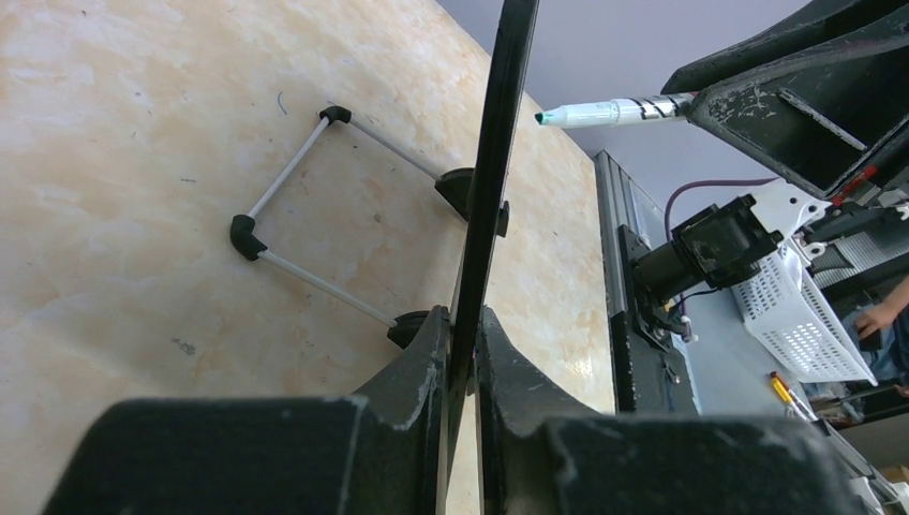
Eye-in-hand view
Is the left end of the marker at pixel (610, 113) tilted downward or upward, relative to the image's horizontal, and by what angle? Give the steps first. Ends: left (535, 120); right (693, 105)
Result: 5° down
